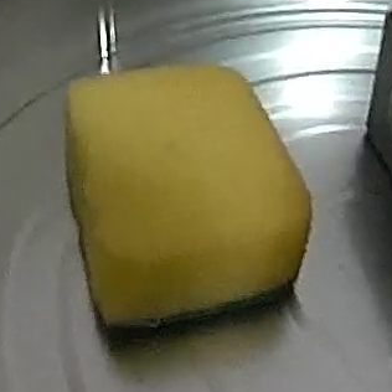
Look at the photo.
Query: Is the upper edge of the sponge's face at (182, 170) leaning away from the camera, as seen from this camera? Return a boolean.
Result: true
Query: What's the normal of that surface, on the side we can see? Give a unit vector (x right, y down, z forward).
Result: x=0.03, y=-0.63, z=-0.78
